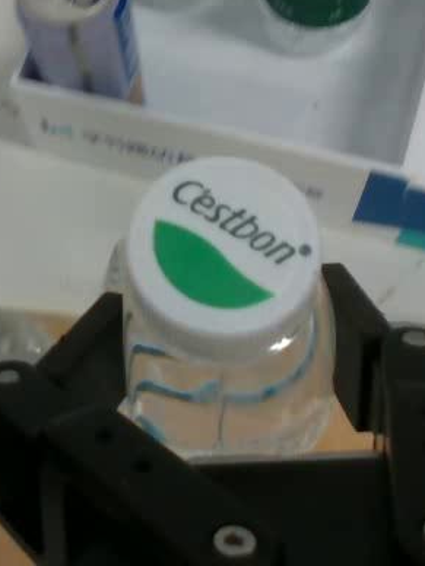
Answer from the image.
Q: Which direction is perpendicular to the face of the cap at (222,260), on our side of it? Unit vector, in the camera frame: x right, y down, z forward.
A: (0.00, -0.50, -0.86)
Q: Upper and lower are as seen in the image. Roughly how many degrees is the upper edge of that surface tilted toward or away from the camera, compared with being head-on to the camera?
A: 32 degrees away
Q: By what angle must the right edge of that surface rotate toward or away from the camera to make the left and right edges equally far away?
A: Turn it 1 degree toward the camera
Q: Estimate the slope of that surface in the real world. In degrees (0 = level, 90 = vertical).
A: 13 degrees
